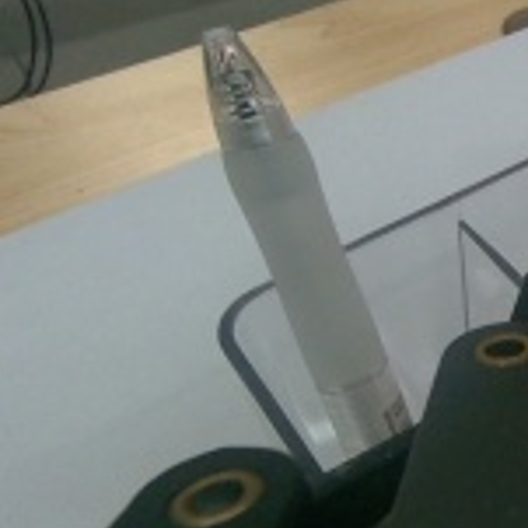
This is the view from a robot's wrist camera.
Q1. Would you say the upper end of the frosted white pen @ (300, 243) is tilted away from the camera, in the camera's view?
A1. No

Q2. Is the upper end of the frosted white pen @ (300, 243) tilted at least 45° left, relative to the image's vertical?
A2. No

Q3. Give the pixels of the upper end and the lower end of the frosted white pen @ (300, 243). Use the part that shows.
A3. (214, 29) and (381, 444)

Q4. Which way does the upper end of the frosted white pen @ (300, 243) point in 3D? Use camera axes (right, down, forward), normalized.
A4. (-0.35, -0.89, -0.30)

